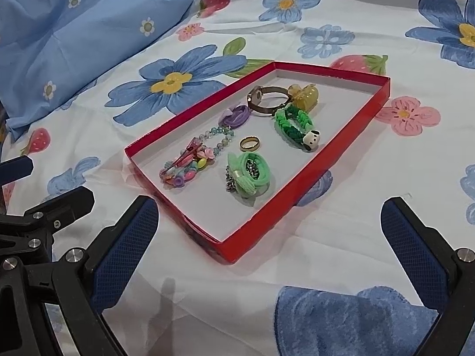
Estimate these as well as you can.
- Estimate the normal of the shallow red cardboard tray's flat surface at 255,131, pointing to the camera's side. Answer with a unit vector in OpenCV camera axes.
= x=-0.25, y=-0.70, z=-0.67
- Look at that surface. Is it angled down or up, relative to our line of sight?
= Up
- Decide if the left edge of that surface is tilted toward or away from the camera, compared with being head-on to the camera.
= Away from the camera
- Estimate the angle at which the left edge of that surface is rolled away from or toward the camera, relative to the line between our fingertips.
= 11 degrees away from the camera
